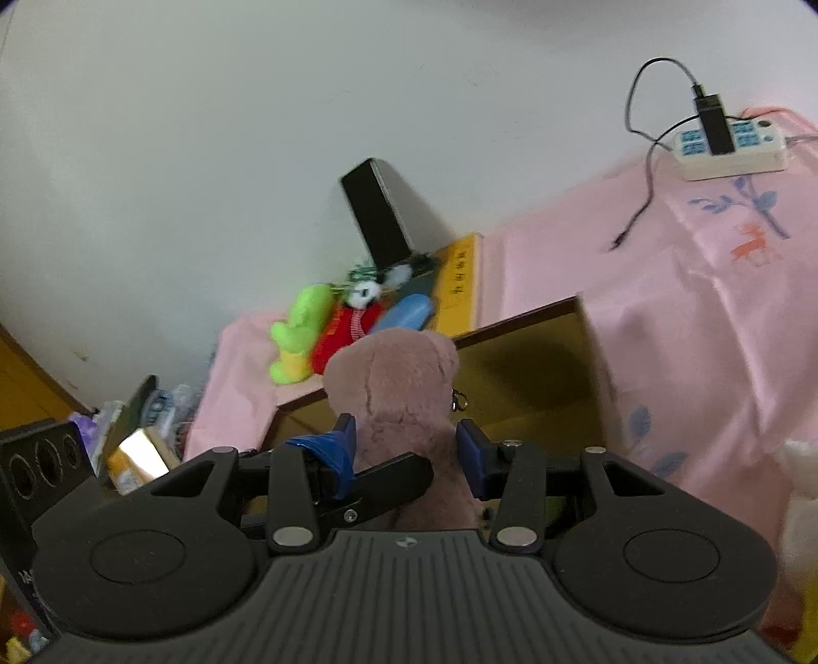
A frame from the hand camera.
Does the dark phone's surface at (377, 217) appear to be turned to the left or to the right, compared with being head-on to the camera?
Left.
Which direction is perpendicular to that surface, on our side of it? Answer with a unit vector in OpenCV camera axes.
(-0.46, 0.33, -0.82)
